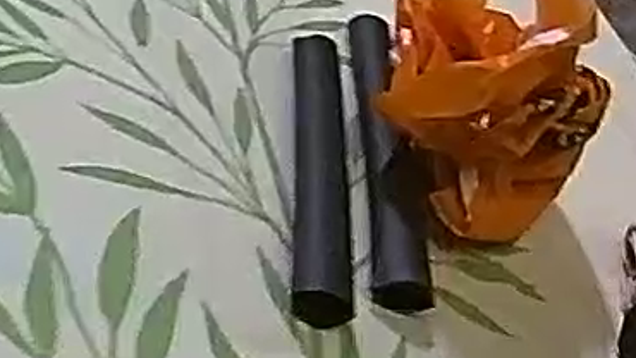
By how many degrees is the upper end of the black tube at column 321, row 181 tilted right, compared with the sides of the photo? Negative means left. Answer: -2
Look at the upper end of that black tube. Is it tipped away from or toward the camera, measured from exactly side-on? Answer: Away.
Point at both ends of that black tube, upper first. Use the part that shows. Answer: column 312, row 34 and column 322, row 327
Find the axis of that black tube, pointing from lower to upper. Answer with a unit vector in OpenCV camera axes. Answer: [-0.02, -0.63, 0.77]
